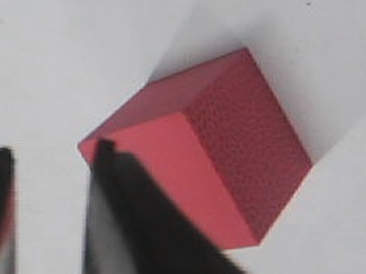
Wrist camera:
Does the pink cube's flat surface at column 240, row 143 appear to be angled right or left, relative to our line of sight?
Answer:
right
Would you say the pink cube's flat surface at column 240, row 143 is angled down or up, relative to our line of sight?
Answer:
up
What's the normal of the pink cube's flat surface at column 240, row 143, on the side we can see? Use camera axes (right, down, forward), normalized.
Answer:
[0.76, -0.21, -0.62]
